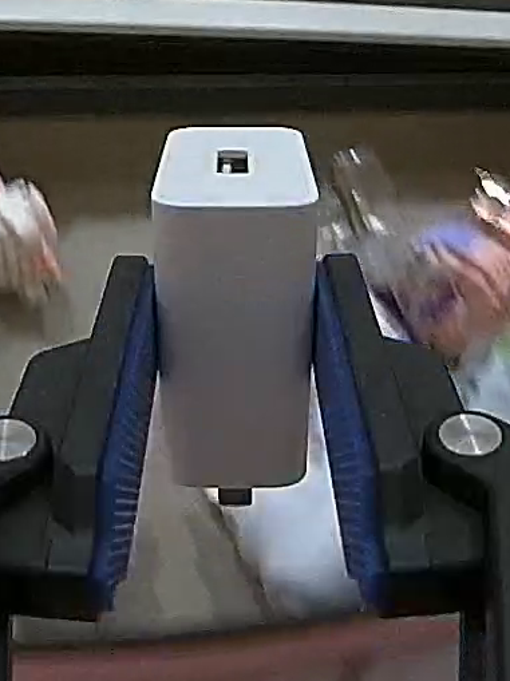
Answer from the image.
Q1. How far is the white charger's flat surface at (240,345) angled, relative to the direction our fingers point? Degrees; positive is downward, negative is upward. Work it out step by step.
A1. Normal (right, down, forward): (0.04, 0.57, -0.82)
Fingers: (-0.04, -0.56, 0.83)
Result: 0

